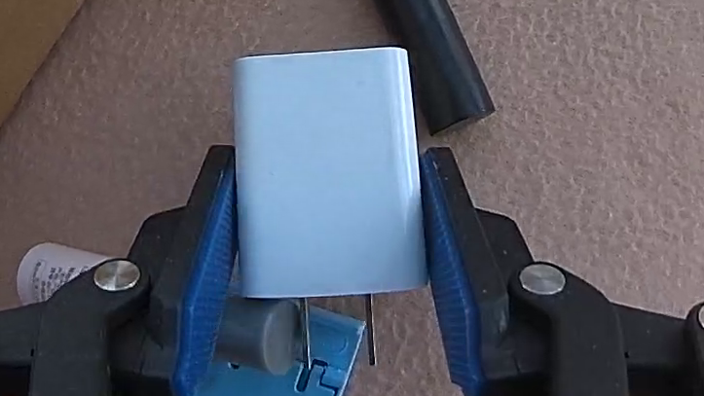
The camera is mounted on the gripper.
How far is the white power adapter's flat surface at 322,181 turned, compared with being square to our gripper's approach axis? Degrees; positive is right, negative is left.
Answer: -3
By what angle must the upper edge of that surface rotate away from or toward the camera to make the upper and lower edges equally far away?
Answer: turn it 2° toward the camera
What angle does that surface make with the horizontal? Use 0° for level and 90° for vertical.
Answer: 4°
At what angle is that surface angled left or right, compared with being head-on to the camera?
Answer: 2° left
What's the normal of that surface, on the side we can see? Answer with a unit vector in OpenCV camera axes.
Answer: x=0.00, y=-0.01, z=-1.00
